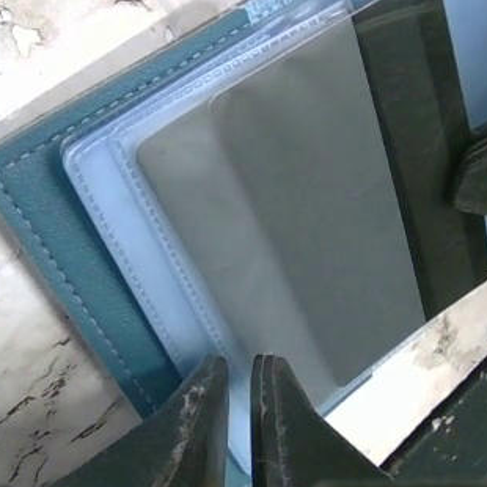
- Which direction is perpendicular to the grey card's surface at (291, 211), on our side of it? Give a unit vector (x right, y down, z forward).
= x=0.46, y=0.29, z=-0.84
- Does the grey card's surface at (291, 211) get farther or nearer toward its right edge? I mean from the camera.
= Farther.
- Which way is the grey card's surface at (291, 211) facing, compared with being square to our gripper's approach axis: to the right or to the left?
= Right.
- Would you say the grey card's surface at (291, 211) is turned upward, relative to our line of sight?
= Nope.
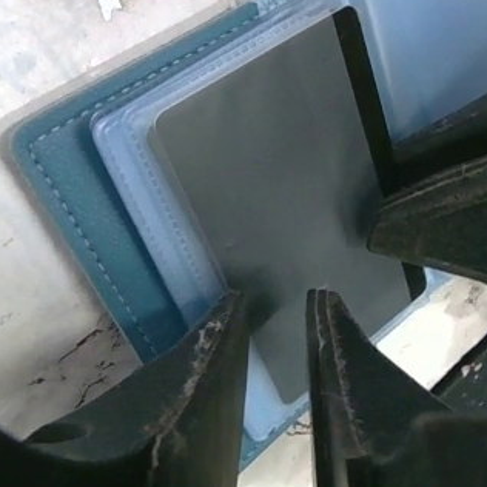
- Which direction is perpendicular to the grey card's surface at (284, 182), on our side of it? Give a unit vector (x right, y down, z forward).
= x=0.51, y=0.23, z=-0.83
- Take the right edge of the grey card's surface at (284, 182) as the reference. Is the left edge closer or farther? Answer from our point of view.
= Closer.
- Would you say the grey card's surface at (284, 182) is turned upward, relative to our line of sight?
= Nope.
